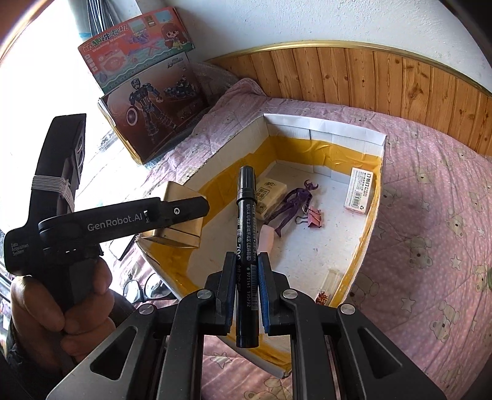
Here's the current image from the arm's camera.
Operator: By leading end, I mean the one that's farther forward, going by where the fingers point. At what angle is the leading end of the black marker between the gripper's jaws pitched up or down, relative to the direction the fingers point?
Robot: Up by 45°
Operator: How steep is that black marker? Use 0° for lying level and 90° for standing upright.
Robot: 8°
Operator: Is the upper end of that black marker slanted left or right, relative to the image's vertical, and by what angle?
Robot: Left by 1°
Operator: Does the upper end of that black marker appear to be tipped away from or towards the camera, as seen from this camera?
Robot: Away from the camera
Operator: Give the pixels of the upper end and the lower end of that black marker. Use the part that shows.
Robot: x=245, y=165 and x=248, y=348
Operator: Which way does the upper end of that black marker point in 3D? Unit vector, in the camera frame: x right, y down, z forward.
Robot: (-0.01, -0.84, 0.55)
